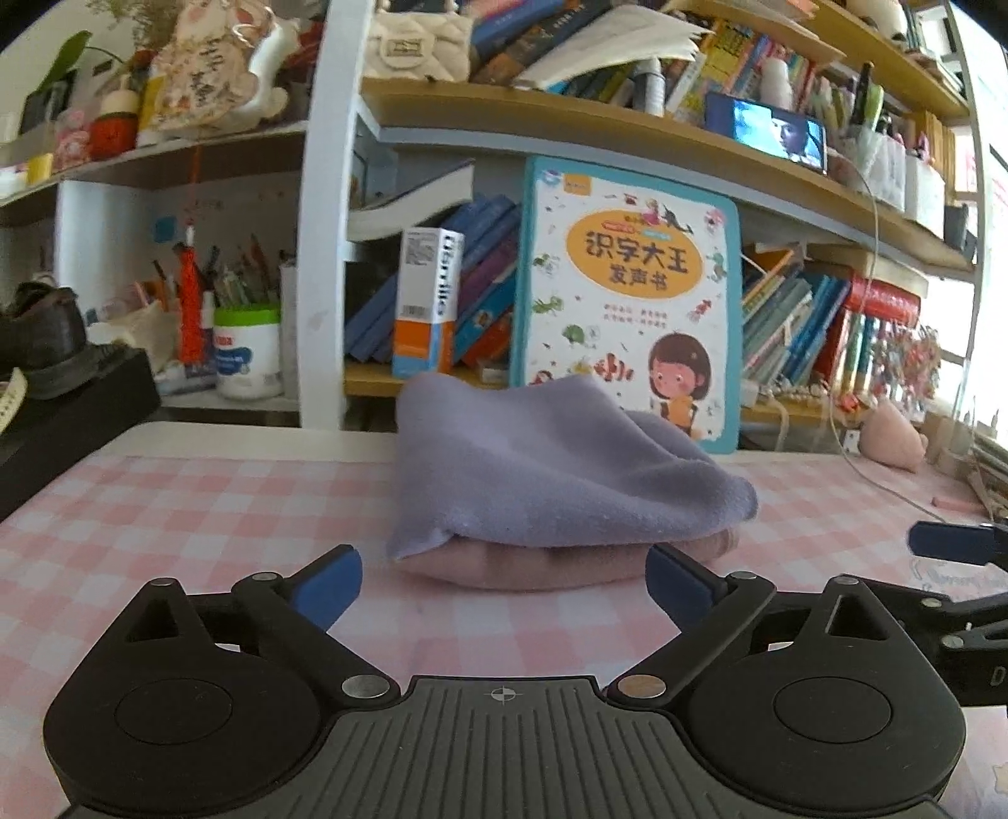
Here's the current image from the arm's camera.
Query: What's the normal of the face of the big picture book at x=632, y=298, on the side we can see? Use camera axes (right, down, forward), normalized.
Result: x=0.12, y=0.00, z=-0.99
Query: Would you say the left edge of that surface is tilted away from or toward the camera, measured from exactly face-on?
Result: toward
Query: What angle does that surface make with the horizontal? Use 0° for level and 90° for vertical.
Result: 73°
